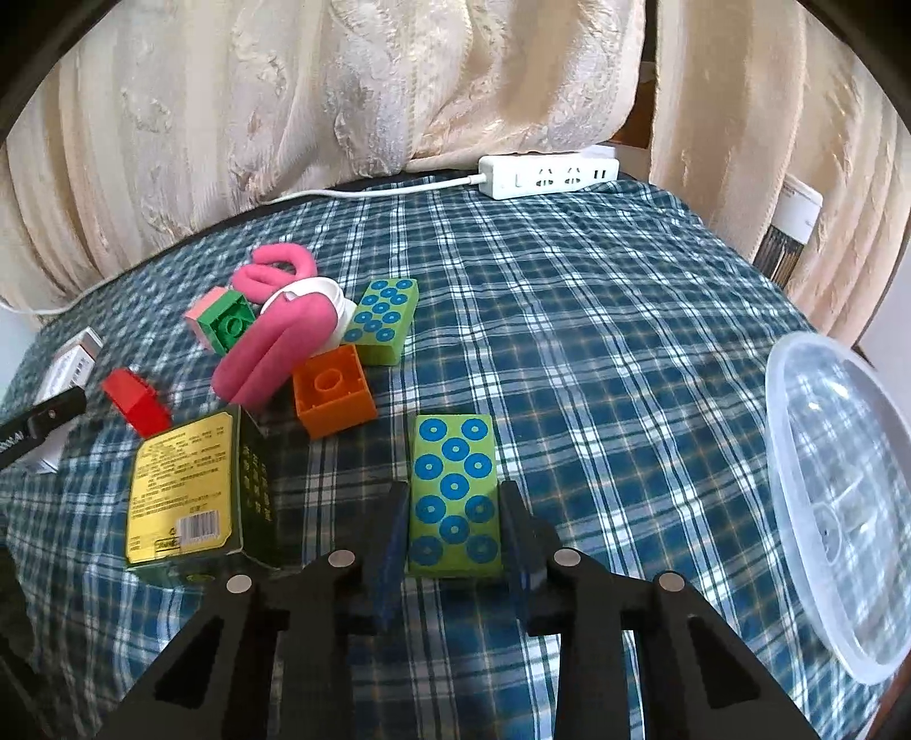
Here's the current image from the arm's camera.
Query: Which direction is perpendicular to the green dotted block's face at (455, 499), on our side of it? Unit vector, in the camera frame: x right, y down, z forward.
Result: x=-0.02, y=-0.67, z=-0.74
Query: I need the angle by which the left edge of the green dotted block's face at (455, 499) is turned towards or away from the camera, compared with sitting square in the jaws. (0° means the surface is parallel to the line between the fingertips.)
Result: 1° away from the camera
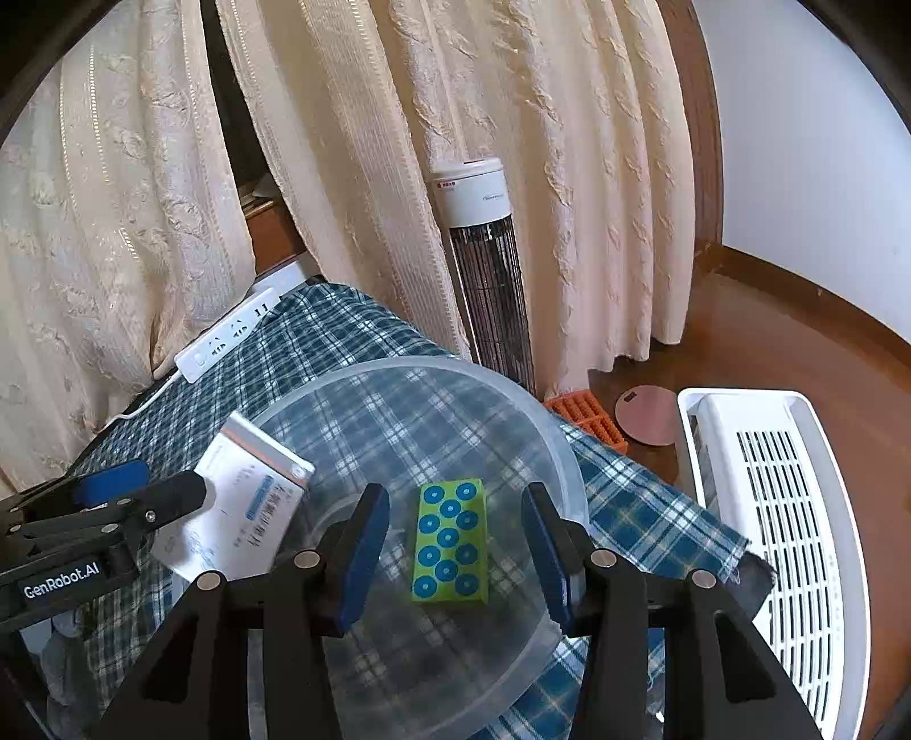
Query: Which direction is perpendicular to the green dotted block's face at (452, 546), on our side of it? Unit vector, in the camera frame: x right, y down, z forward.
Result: x=-0.22, y=-0.76, z=-0.61
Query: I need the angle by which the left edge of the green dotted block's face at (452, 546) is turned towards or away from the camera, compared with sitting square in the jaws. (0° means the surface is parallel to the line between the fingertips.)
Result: 12° away from the camera
